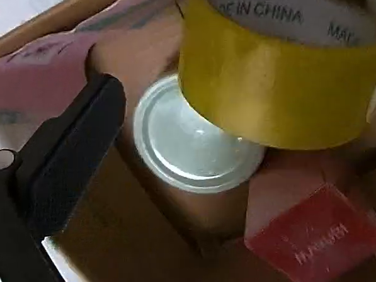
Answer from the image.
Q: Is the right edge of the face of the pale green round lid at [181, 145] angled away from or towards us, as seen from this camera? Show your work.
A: Normal (right, down, forward): (-0.17, 0.32, -0.93)
Result: towards us
